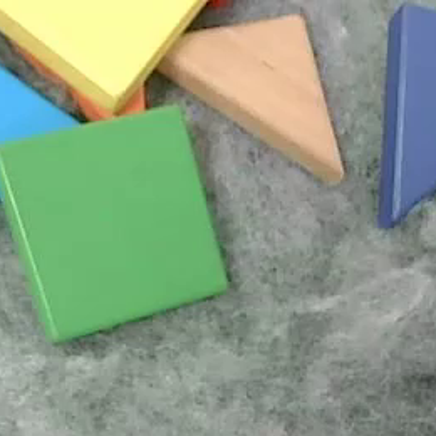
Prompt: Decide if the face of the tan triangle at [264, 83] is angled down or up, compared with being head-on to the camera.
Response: Up

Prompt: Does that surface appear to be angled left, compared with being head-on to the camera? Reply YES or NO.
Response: NO

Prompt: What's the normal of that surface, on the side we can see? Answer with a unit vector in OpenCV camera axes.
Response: (0.16, -0.34, -0.93)

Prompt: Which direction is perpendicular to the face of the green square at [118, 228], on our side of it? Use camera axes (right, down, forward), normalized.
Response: (0.18, -0.27, -0.95)

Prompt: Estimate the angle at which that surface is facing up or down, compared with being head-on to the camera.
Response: 15° up

